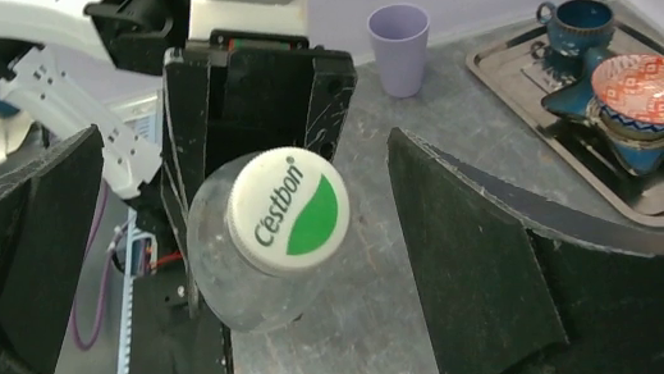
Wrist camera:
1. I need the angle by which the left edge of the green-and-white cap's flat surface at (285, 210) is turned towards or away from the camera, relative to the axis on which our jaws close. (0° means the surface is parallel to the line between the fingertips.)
towards by 4°
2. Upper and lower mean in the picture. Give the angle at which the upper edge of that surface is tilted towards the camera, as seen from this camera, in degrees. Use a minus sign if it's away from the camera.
-7
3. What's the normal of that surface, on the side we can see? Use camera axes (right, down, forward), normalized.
x=0.22, y=-0.17, z=-0.96
